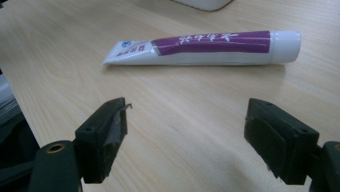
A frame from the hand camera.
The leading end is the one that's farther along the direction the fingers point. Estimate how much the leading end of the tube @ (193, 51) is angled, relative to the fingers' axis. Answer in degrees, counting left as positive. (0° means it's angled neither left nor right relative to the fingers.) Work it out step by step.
Ends: left (100, 54); right (300, 47)
Axis, right to left (right, down, forward): x=-0.95, y=-0.04, z=0.32
Fingers: x=-0.01, y=-0.31, z=0.95
Result: 71
